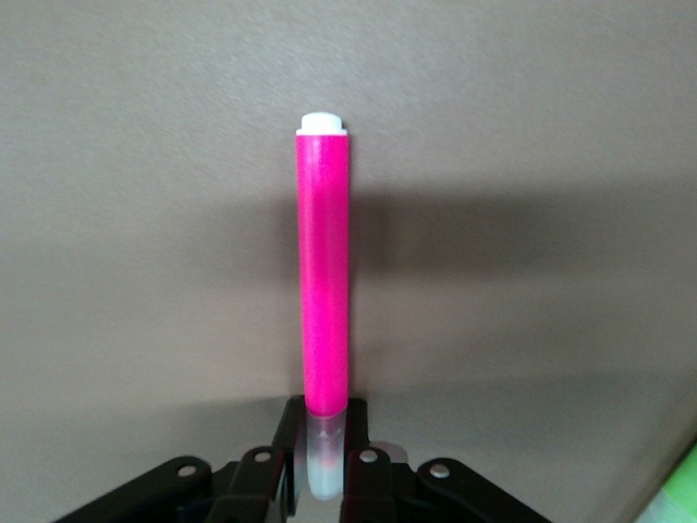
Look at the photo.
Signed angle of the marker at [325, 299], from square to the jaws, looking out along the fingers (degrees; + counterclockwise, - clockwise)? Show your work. Ends: lower [327, 498]; upper [323, 112]
Axis, upper to lower (right, down, forward): (-0.01, 0.95, 0.31)
Fingers: (0.01, -0.08, 1.00)
Result: -2
